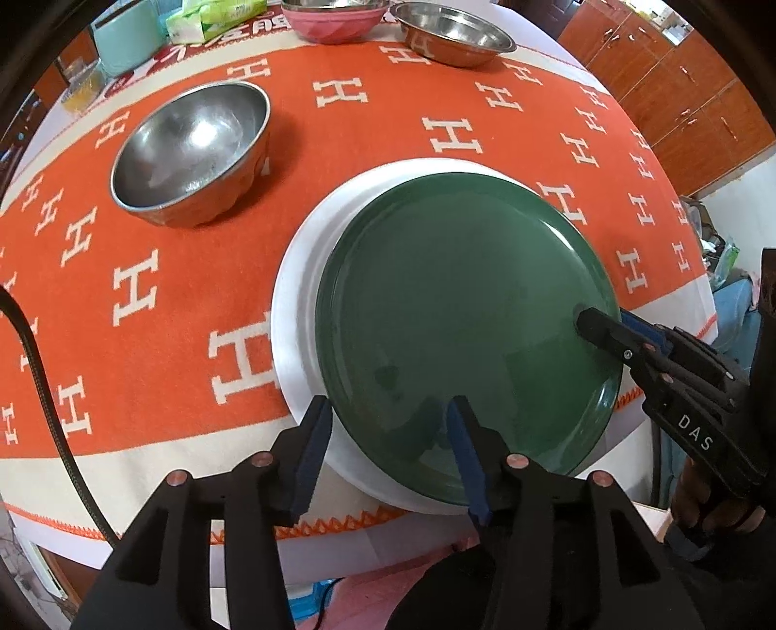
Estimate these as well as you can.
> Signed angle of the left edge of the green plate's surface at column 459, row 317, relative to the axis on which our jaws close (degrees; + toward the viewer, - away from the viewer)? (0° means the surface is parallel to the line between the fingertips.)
5
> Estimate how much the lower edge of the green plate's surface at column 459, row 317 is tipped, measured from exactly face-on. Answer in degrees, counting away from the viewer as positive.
-13
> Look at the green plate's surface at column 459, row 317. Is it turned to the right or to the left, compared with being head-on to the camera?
right
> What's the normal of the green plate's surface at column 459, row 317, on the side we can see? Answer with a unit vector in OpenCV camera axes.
[0.12, -0.22, -0.97]
